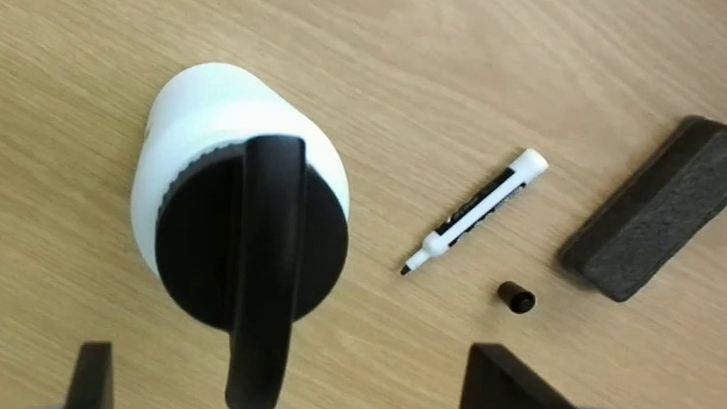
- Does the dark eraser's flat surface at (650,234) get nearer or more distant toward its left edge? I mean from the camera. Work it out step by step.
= Normal (right, down, forward): (0.24, 0.26, -0.93)
Result: nearer
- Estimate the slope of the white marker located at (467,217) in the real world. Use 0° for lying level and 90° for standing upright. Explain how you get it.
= Ends: right (541,155); left (401,273)
Axis, left to right (right, down, forward): (0.73, -0.68, -0.05)
Up: (0.26, 0.28, -0.92)
Result: 2°
